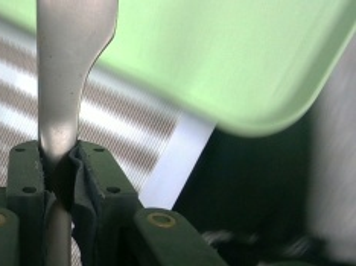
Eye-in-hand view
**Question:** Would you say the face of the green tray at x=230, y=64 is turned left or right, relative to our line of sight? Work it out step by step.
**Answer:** Normal (right, down, forward): [0.35, -0.07, -0.94]
Result: right

